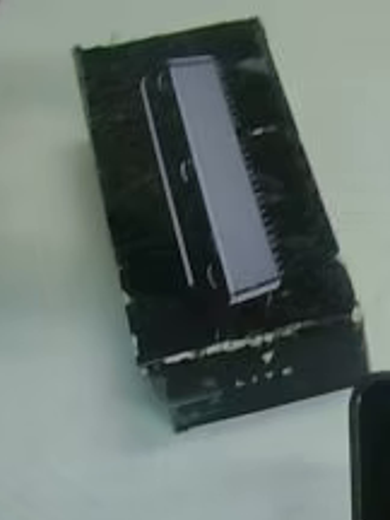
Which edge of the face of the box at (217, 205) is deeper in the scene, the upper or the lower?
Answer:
the upper edge
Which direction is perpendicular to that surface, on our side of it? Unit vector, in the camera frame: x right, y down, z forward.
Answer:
[-0.24, -0.69, -0.68]
